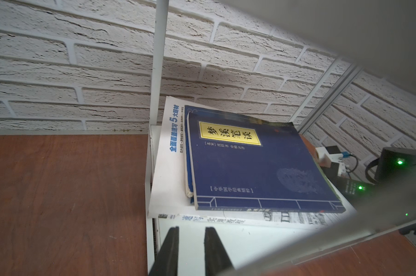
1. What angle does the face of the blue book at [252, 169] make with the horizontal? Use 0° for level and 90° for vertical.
4°
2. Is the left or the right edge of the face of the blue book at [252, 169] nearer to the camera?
Left
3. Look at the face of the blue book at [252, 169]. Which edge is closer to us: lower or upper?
Lower
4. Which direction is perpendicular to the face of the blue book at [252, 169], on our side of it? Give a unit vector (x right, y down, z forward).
[0.30, -0.67, -0.68]
